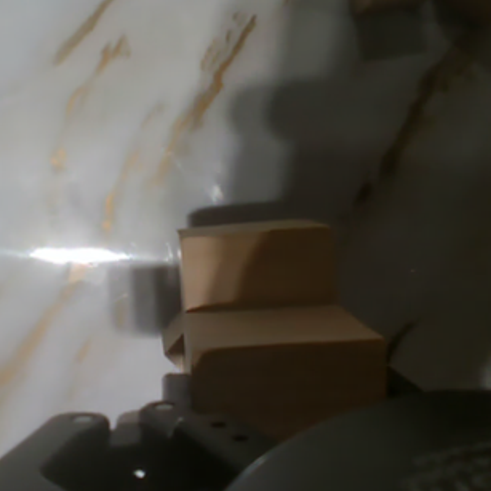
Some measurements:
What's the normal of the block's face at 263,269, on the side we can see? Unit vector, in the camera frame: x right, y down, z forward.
(0.14, 0.08, -0.99)
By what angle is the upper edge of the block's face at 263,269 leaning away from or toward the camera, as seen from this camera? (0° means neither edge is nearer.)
Toward by 6°.
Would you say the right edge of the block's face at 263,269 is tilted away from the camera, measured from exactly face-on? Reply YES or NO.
YES
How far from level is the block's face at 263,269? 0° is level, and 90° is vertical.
0°.
